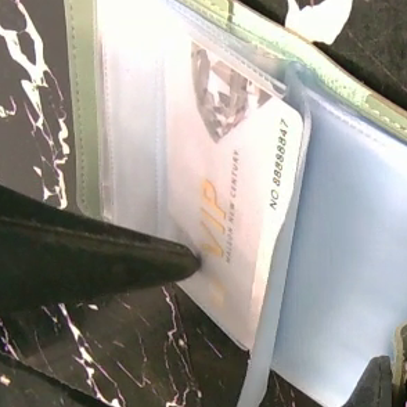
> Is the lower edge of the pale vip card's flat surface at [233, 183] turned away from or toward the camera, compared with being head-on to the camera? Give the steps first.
Normal (right, down, forward): [-0.80, 0.29, -0.52]
Result: away
